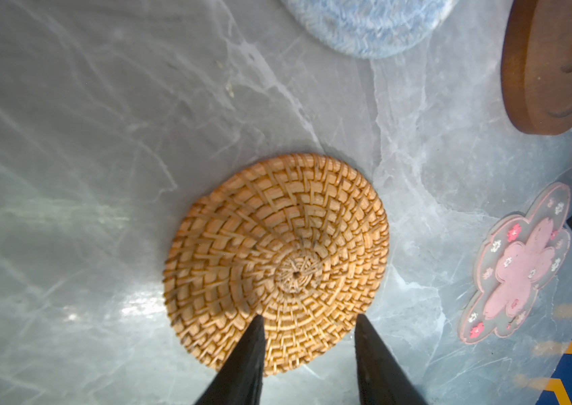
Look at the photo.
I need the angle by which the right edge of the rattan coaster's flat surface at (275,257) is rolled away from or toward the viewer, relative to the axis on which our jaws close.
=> away from the viewer by 21 degrees
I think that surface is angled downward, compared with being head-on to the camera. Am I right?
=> yes
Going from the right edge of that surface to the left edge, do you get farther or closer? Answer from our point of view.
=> closer
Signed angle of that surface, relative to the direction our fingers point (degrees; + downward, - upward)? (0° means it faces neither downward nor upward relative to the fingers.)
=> -10
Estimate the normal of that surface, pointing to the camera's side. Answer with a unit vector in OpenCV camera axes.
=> (0.26, 0.27, -0.93)
